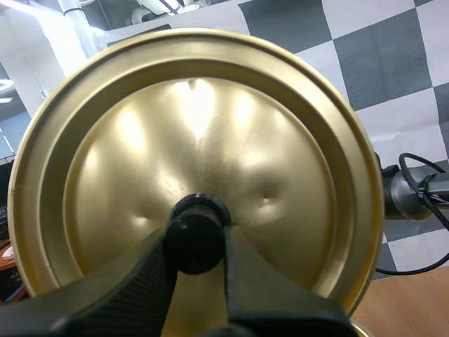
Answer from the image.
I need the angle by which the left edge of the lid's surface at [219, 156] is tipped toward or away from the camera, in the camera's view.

away by 3 degrees

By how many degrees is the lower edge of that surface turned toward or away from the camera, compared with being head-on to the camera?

0 degrees

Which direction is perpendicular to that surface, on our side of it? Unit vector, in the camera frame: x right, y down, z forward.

(-0.03, 0.04, -1.00)

